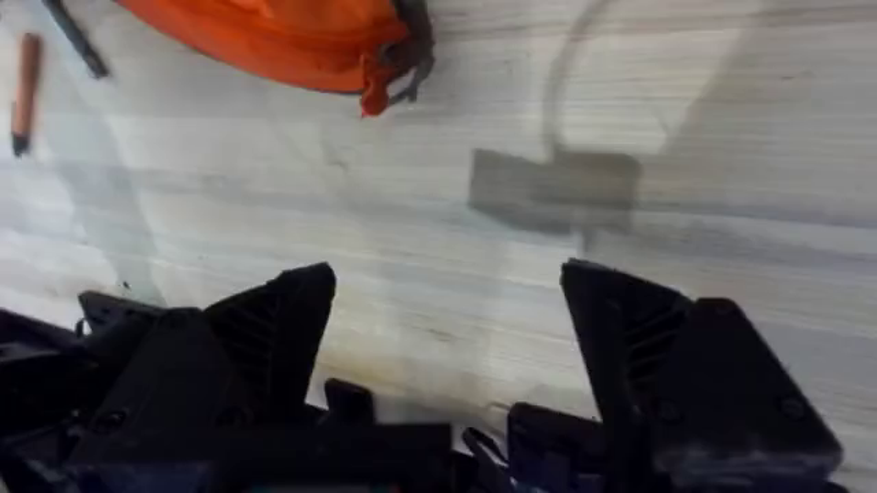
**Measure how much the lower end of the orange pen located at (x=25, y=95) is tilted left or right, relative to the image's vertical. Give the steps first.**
Ends: lower (x=18, y=155); upper (x=33, y=33)
Result: left by 7 deg

